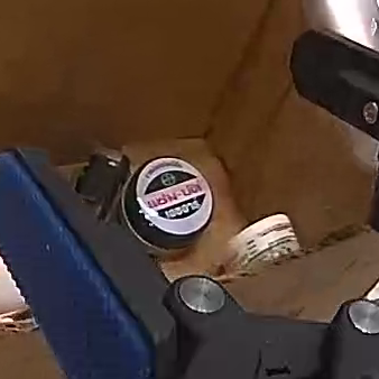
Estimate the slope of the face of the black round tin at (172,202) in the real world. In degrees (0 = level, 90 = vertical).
1 deg
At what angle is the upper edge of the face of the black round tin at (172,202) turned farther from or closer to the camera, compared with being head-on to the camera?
farther from the camera by 36 deg
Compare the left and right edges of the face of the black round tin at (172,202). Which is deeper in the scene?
the right edge
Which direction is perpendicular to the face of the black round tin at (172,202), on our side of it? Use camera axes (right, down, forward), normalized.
x=0.38, y=-0.56, z=-0.73
